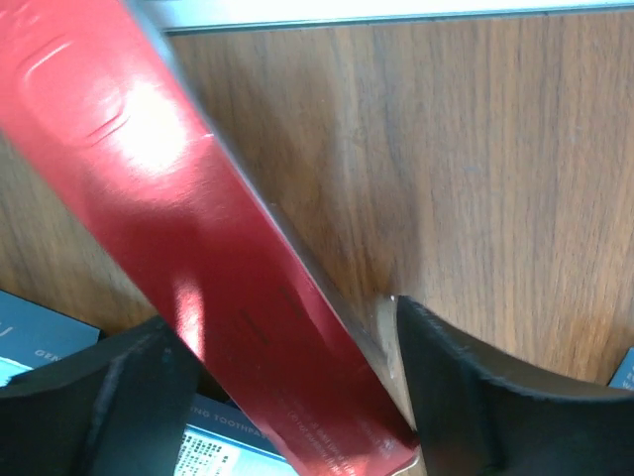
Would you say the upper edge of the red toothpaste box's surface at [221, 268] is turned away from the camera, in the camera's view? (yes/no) no
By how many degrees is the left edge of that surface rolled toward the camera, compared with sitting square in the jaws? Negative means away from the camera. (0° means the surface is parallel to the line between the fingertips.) 6
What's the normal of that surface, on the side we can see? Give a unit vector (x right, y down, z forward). [0.11, 0.25, -0.96]
